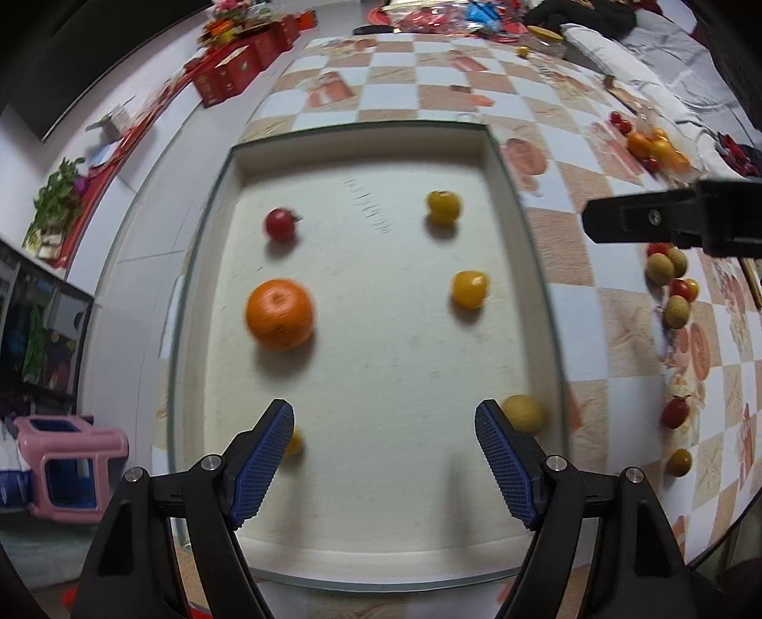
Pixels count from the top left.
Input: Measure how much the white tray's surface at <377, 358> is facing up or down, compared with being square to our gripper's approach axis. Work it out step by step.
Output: Normal (right, down, forward): x=-0.05, y=-0.34, z=-0.94
Fingers: x=0.00, y=-0.21, z=0.98
Result: up by 32 degrees
